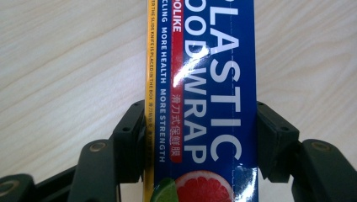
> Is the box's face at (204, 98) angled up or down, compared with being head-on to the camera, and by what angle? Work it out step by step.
Normal (right, down, forward): (0.06, -0.12, -0.99)
Result: 8 degrees up.
